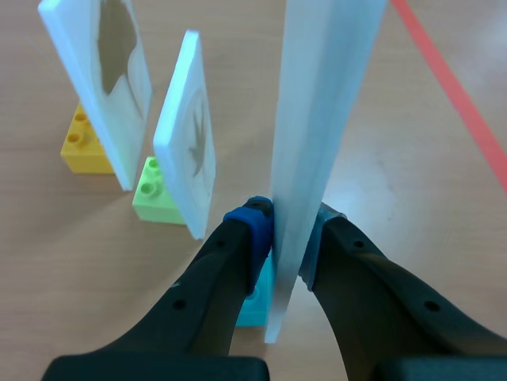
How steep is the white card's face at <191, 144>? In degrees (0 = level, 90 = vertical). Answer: 86°.
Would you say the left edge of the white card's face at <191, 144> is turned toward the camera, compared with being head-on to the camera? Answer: Yes.
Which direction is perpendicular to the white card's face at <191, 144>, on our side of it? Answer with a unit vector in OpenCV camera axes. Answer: x=0.99, y=0.10, z=-0.03
